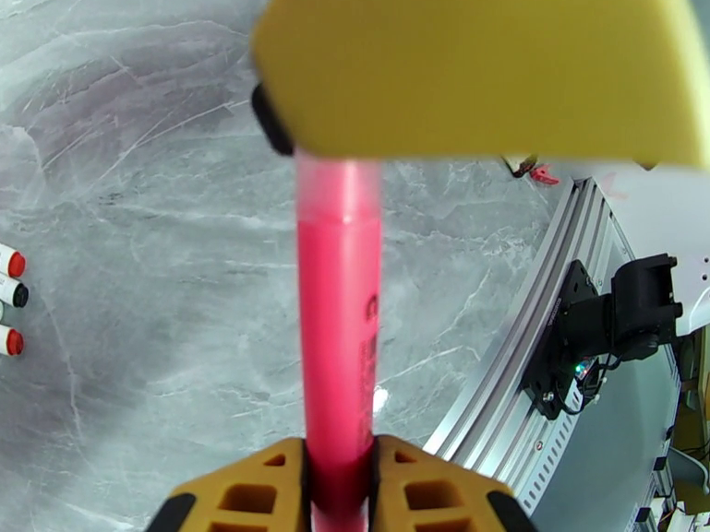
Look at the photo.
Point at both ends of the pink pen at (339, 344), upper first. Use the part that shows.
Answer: (340, 150) and (339, 531)
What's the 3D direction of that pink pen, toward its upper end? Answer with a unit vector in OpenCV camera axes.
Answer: (0.01, -0.97, -0.26)
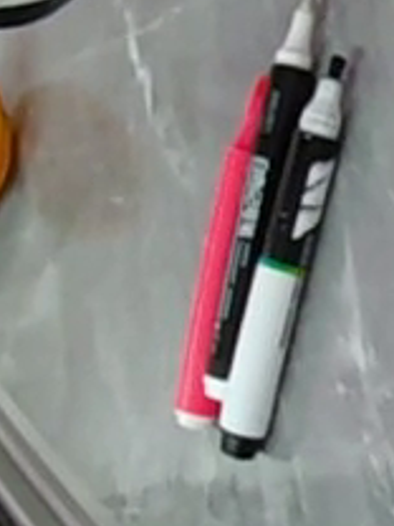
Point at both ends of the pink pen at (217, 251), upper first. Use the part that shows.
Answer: (261, 75) and (182, 427)
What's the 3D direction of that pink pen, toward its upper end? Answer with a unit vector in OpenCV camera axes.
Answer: (0.23, -0.97, -0.05)
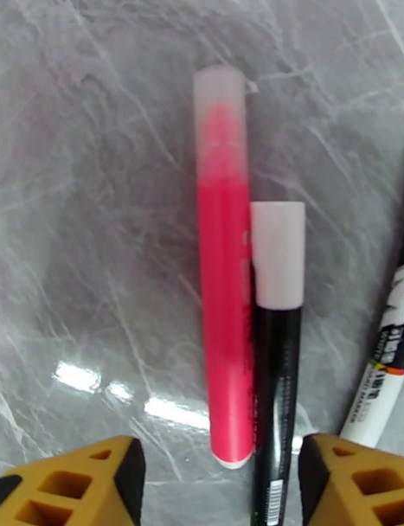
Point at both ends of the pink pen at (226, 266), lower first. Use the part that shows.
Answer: (233, 467) and (219, 66)
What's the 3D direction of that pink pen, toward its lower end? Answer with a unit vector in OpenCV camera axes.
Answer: (0.04, 0.99, 0.10)
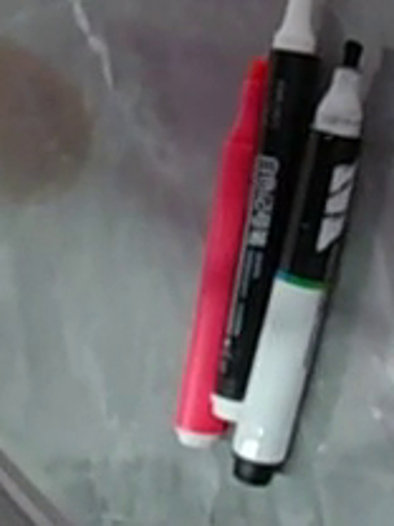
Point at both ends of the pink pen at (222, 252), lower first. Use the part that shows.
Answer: (185, 445) and (257, 58)
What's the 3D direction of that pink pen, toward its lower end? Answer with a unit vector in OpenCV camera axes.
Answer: (-0.18, 0.97, 0.15)
